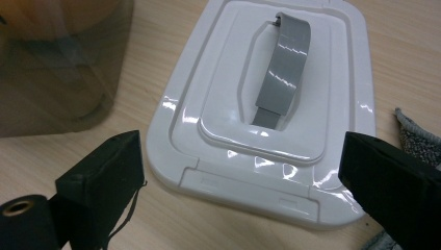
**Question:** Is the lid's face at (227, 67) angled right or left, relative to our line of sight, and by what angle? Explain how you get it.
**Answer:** Normal (right, down, forward): (0.01, -0.51, -0.86)
Result: right by 3°

